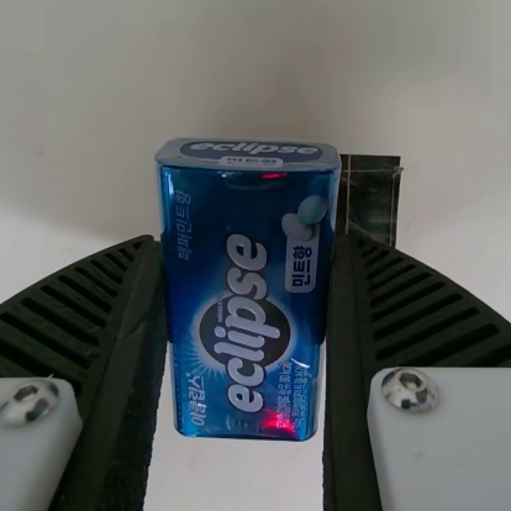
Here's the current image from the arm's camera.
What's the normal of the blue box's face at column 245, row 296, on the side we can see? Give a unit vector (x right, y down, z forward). x=-0.10, y=0.41, z=-0.90
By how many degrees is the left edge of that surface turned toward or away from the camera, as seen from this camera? 8° away from the camera.
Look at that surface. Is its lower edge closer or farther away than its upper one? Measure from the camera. Farther away.
